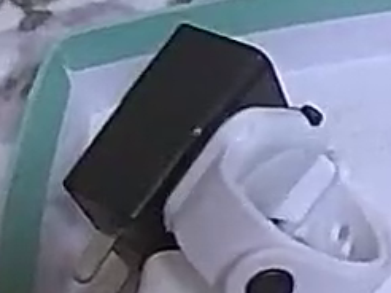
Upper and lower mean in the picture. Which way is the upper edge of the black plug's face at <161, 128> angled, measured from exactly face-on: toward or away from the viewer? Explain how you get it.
Normal (right, down, forward): (-0.36, -0.54, -0.76)
Result: Away.
